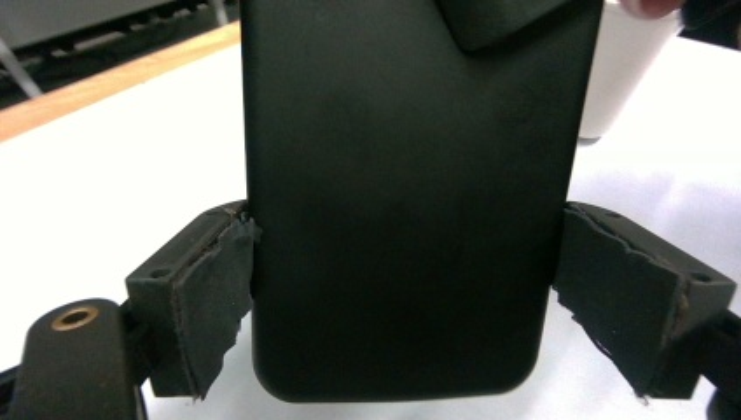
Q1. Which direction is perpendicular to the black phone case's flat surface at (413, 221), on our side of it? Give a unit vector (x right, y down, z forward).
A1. x=0.05, y=0.25, z=-0.97

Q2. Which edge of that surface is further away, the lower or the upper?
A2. lower

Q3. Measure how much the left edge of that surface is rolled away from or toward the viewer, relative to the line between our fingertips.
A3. toward by 3 degrees

